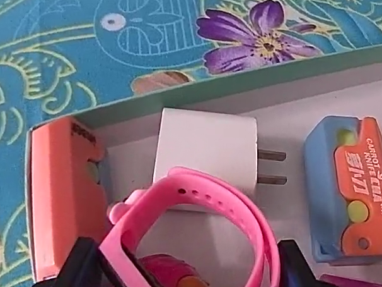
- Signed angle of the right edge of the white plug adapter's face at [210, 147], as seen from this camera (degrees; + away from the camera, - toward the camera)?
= 6
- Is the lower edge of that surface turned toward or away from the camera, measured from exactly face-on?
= Toward the camera
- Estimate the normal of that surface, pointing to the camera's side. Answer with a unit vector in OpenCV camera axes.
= x=0.05, y=-0.48, z=-0.88
